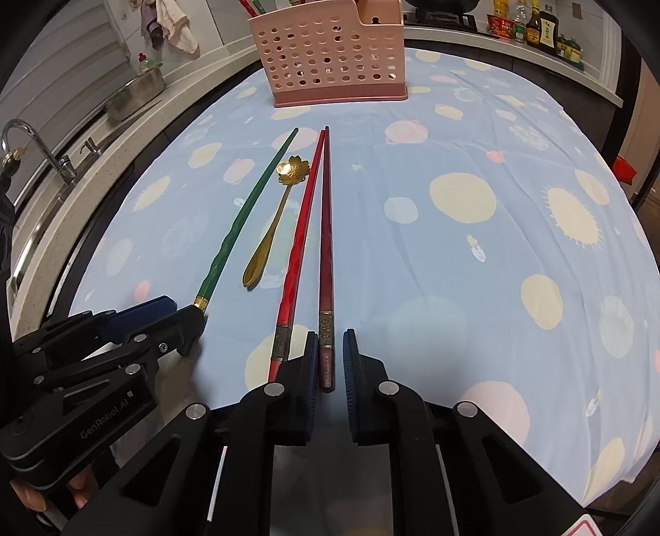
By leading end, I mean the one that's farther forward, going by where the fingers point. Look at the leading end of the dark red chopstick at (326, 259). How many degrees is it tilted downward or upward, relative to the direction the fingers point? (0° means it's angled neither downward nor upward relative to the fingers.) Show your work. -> Ends: upper (327, 126); lower (326, 392)
Axis, lower to upper (right, down, forward): [-0.01, -0.84, 0.54]
Fingers: [0.00, -0.22, 0.98]
Result: 44° up
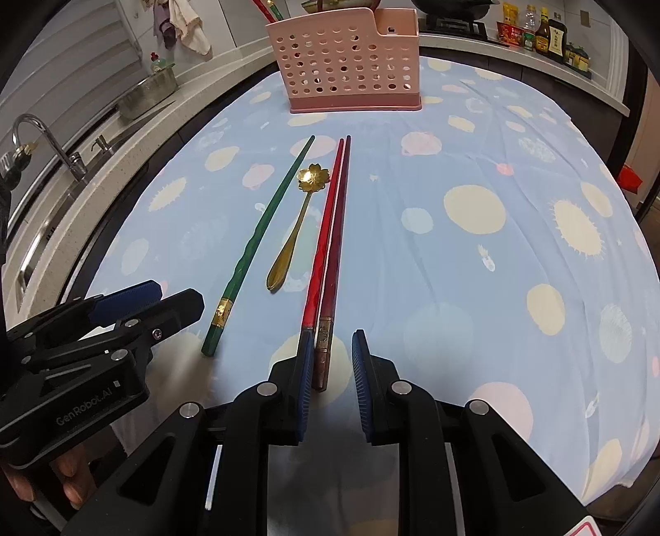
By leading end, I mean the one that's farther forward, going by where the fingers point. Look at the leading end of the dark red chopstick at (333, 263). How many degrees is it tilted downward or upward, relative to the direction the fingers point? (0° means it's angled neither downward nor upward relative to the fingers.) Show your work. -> Ends: upper (349, 135); lower (318, 390)
Axis, lower to upper (right, down, forward): [0.11, -0.84, 0.53]
Fingers: [0.00, -0.22, 0.98]
Result: 45° up
